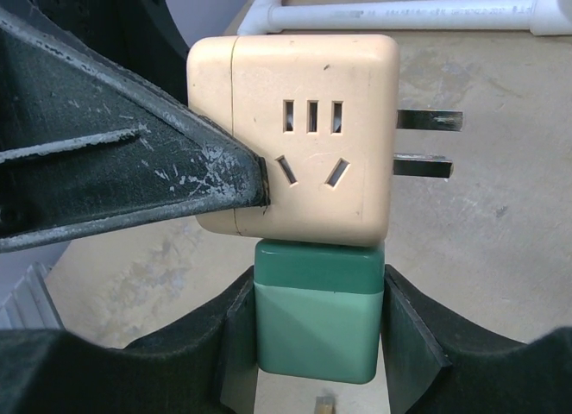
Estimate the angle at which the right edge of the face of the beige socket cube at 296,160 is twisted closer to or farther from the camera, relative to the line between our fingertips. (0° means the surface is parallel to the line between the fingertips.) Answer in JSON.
{"direction": "closer", "degrees": 7}

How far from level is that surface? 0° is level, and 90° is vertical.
38 degrees.

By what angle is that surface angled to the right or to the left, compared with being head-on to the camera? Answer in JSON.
{"direction": "left", "degrees": 12}

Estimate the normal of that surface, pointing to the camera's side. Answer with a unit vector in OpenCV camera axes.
x=-0.23, y=0.16, z=-0.96

